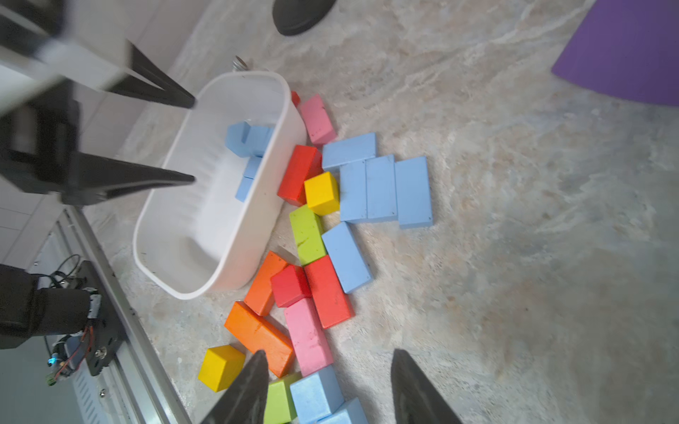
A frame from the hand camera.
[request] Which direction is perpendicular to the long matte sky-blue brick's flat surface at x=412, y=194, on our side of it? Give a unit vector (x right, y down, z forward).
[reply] (-0.37, -0.32, -0.87)
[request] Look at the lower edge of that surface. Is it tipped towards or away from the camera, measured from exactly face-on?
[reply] Towards.
